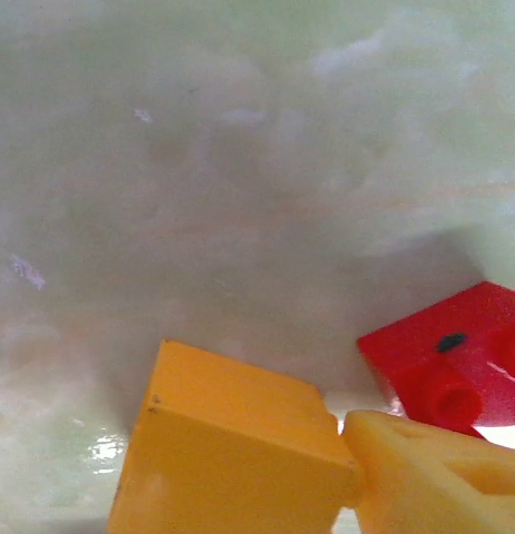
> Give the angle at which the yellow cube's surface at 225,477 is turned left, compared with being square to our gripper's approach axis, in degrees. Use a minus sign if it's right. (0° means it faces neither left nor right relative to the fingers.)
5
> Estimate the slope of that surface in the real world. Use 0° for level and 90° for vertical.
1 deg
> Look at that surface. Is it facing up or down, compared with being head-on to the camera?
Down
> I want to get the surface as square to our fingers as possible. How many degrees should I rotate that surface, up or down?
Turn it down by 18 deg
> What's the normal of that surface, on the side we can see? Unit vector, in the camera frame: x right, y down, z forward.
[0.12, 0.19, -0.98]
